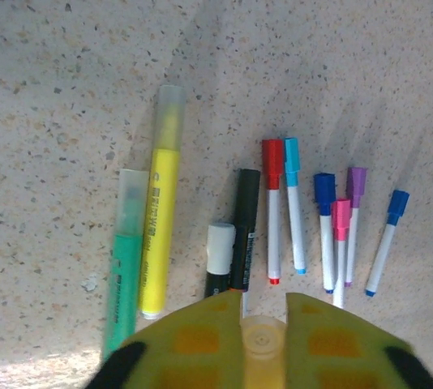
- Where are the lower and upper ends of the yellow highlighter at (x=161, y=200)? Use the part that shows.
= (x=149, y=318) and (x=173, y=85)
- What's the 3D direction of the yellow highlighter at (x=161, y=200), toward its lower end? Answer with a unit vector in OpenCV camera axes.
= [-0.11, 0.99, 0.08]
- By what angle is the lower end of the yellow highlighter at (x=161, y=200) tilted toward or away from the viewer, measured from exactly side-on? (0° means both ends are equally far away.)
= Away from the viewer by 7°.
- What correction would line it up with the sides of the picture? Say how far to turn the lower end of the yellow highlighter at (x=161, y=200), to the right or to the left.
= Turn it to the right by 6°.
